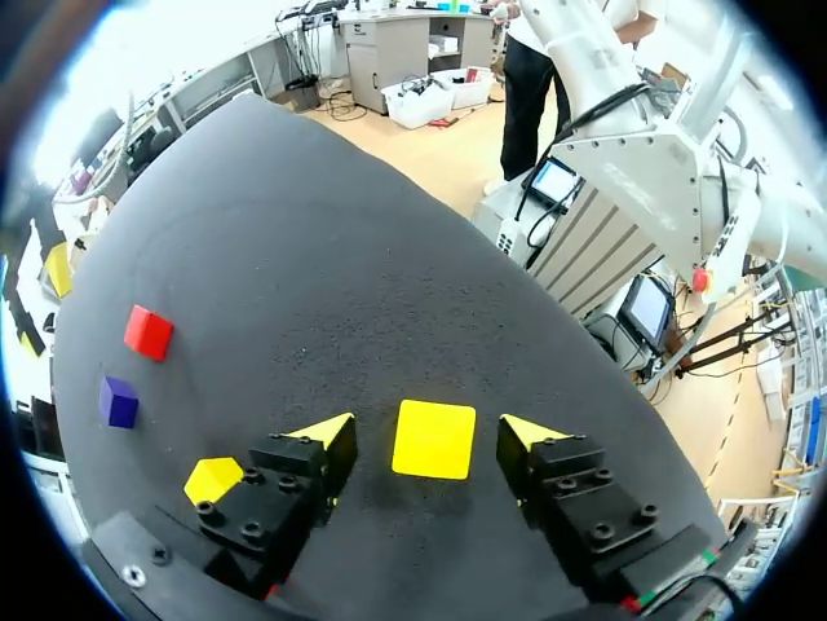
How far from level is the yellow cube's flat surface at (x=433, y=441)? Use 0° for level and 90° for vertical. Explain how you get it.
Normal (right, down, forward): [-0.03, -0.38, -0.92]
Up: [-0.02, -0.36, -0.93]
Result: 1 deg
